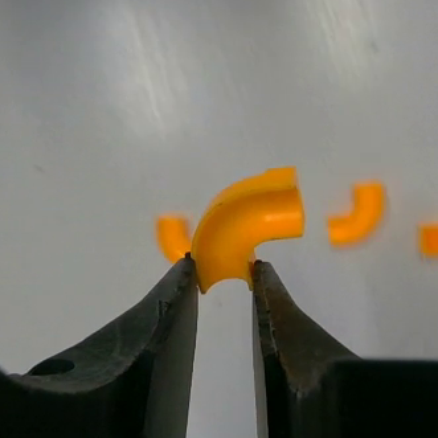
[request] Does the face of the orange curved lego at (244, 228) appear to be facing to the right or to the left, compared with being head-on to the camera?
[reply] left
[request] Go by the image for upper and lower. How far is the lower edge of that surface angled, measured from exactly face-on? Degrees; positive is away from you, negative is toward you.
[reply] 10
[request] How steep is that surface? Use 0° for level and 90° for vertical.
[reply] 2°
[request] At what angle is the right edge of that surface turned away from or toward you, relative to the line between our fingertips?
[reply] toward by 7°
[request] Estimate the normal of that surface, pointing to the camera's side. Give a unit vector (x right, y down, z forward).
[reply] [-0.19, 0.15, -0.97]
